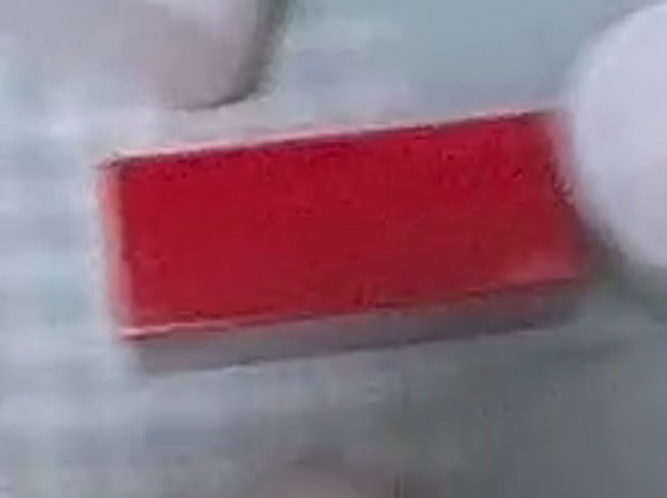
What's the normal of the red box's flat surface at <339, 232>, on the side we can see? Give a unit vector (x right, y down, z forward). [0.03, -0.20, -0.98]
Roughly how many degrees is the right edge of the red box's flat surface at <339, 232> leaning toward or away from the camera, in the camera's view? 2 degrees away.
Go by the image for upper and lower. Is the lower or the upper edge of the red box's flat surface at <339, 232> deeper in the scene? Upper.
